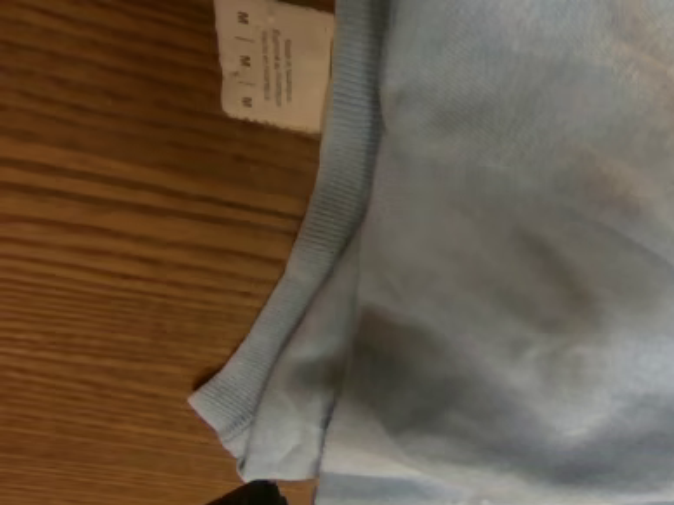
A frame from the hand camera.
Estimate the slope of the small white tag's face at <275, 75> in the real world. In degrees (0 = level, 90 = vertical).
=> 0°.
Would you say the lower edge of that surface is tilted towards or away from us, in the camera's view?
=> Away from us.
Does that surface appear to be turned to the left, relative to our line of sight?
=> Yep.
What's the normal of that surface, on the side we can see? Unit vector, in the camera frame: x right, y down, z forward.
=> [-0.24, 0.50, -0.84]
